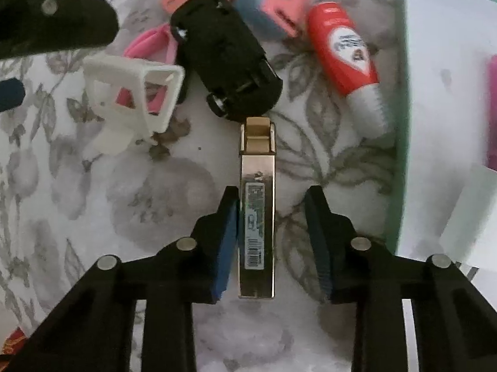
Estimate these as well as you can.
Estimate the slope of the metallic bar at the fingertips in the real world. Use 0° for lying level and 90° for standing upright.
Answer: 1 degree
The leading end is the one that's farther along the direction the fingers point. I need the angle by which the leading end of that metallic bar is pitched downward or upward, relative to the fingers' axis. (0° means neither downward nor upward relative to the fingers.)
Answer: 59 degrees up
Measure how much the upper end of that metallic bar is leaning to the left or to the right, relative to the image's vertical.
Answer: 2 degrees right
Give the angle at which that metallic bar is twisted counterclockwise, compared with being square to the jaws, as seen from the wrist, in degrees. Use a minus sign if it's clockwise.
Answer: -1
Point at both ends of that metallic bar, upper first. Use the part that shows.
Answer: (260, 117) and (255, 297)
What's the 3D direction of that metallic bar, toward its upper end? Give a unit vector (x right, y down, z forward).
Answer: x=0.04, y=-1.00, z=0.05
